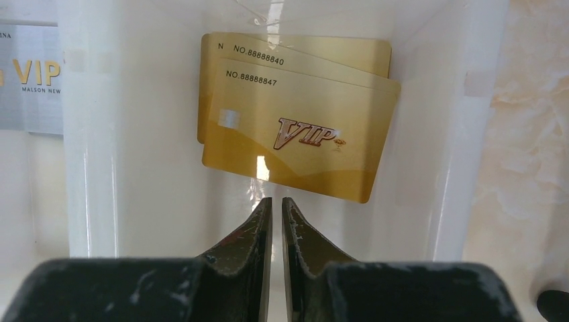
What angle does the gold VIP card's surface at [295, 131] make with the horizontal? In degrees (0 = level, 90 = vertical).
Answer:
7 deg
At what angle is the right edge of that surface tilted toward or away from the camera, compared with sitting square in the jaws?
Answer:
2 deg toward
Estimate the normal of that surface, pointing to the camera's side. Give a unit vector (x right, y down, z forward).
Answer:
[-0.02, 0.07, -1.00]
